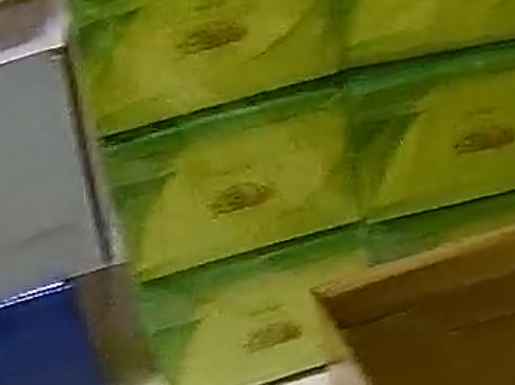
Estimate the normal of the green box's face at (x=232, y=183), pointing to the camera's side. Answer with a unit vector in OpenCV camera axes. [0.09, 0.34, -0.94]
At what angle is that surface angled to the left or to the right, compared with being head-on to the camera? Right by 4°.
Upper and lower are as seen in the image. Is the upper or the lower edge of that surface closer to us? Upper.
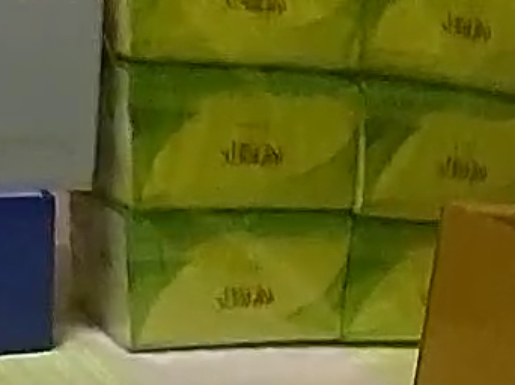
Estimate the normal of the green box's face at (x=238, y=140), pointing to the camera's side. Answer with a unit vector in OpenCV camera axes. [0.46, 0.19, -0.87]
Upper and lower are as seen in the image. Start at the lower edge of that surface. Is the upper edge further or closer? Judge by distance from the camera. Closer.
